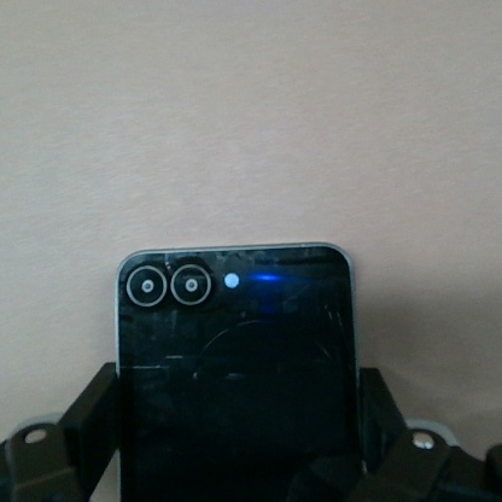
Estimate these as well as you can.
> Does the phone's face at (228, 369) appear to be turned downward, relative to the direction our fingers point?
No
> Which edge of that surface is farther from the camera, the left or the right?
Left
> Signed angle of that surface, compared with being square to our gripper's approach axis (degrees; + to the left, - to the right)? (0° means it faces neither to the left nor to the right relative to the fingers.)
3
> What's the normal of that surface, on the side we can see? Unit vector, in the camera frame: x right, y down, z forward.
x=-0.09, y=-0.04, z=-0.99
